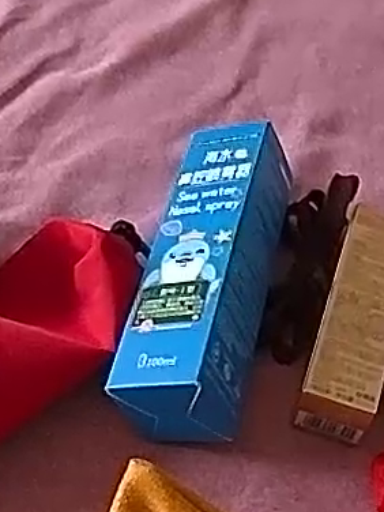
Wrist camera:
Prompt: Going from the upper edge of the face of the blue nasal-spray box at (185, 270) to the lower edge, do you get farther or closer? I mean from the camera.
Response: Closer

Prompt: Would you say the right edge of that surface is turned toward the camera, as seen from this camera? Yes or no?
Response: Yes

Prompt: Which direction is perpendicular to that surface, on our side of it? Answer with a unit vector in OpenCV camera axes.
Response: x=-0.38, y=-0.67, z=-0.64

